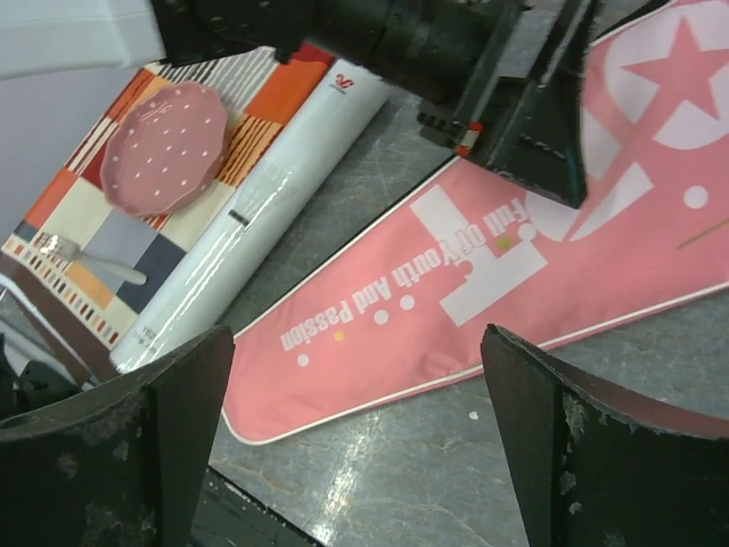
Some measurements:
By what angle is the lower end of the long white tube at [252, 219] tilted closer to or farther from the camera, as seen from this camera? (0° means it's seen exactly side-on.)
closer by 2°
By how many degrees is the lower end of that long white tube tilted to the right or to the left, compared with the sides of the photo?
left by 38°
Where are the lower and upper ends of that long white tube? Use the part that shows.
[131, 378] and [370, 68]
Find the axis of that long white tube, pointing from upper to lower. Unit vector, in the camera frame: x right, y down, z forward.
x=-0.59, y=0.80, z=-0.09
